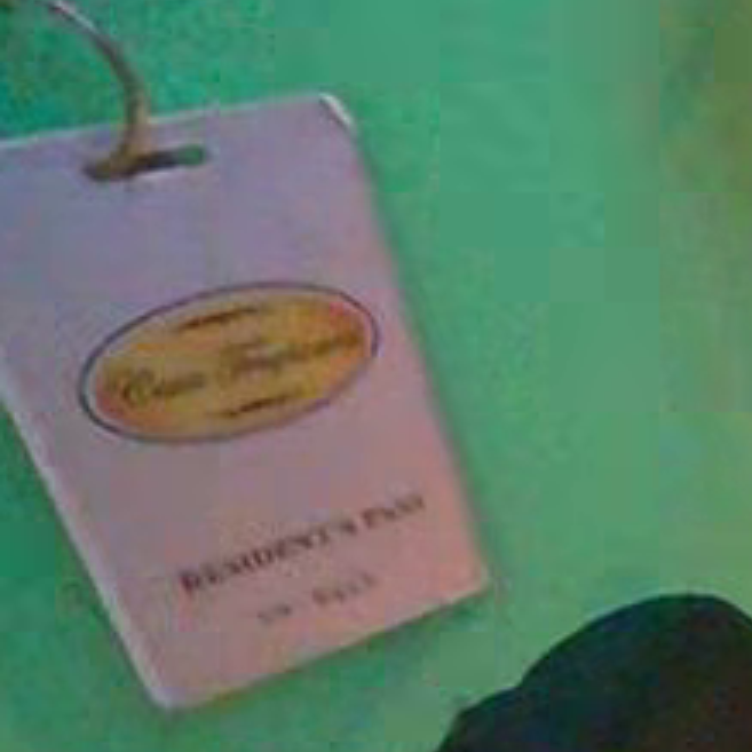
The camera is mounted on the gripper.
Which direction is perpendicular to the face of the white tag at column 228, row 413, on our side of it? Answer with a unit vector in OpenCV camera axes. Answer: (0.05, 0.33, -0.94)
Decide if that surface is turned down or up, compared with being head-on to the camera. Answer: Down.
